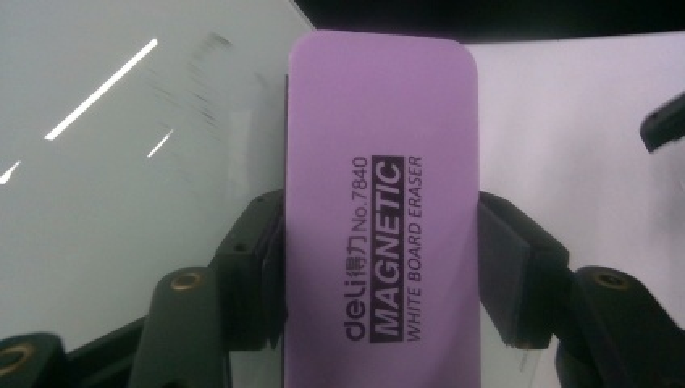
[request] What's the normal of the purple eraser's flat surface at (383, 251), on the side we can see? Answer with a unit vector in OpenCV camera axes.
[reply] x=0.08, y=-0.08, z=-0.99
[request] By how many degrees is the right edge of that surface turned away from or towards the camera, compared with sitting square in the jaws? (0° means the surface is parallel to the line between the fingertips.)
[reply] 5 degrees away
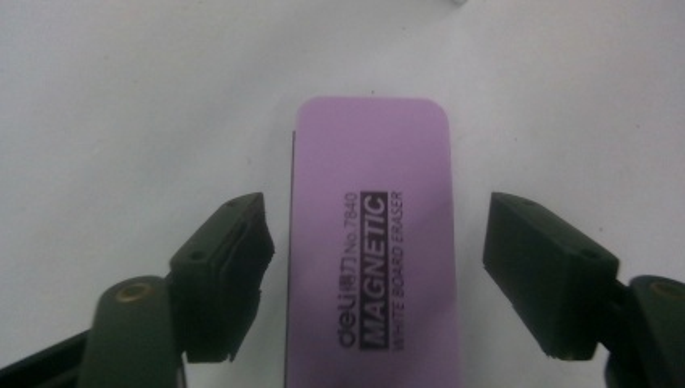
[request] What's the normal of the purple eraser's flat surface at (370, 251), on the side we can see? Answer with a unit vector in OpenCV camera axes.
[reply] x=0.03, y=-0.21, z=-0.98
